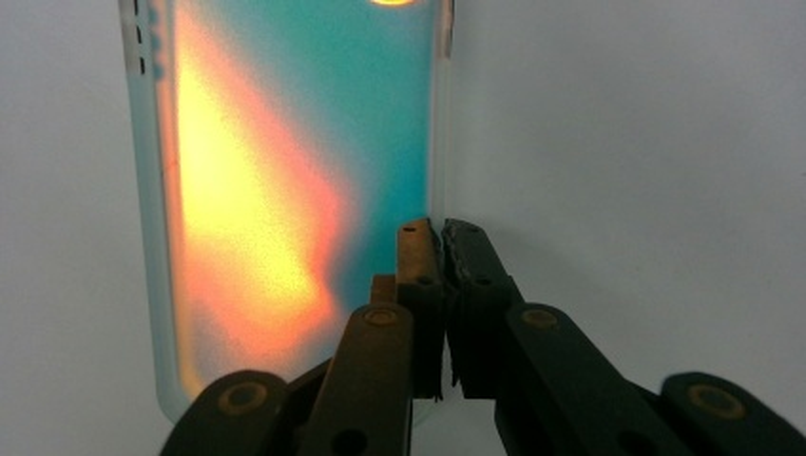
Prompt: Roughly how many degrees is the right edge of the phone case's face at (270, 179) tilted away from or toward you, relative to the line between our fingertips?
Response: 1 degree away.

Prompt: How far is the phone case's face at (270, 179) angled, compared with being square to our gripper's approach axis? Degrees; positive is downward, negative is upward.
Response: -7

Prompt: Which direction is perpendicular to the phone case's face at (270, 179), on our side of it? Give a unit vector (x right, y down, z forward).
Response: [0.02, 0.20, -0.98]

